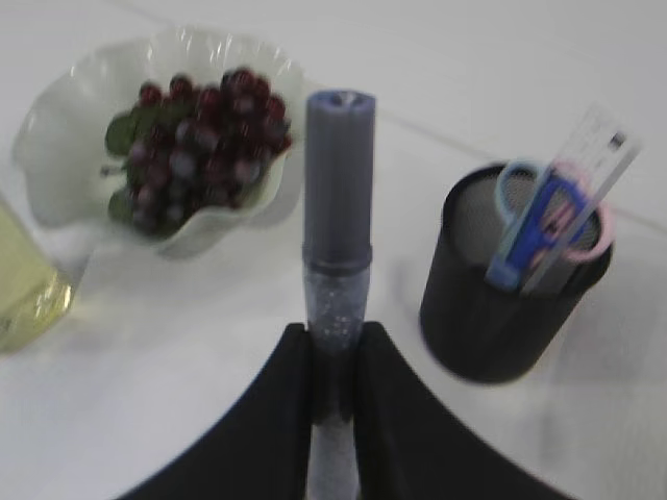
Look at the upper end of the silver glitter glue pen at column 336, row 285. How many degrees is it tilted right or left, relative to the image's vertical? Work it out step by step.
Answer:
Ends: upper column 340, row 90; lower column 331, row 499
Result: 1° right
